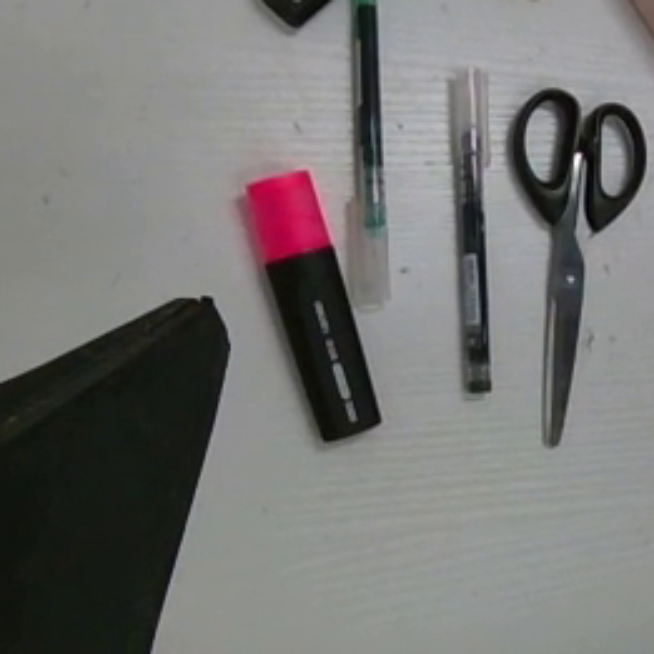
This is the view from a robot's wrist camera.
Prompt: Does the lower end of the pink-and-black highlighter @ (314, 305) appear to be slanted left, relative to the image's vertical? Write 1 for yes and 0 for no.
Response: 0

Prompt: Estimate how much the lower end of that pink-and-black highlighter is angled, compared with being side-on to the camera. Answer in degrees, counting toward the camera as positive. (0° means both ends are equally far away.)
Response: 2

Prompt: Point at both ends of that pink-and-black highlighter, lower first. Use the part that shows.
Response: (354, 434) and (275, 177)

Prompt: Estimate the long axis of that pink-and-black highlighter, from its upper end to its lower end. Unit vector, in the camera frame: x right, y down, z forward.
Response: (0.30, 0.95, -0.02)

